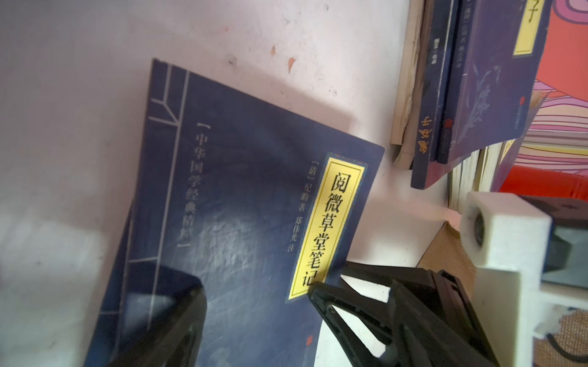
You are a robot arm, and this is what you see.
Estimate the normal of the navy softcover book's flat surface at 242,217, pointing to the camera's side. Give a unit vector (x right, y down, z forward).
x=0.59, y=0.31, z=-0.75
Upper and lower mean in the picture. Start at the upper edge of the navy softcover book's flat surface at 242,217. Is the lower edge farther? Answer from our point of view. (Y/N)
Y
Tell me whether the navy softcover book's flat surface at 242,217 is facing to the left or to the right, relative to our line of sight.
right
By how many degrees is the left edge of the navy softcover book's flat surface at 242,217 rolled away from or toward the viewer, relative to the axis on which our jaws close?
36 degrees toward
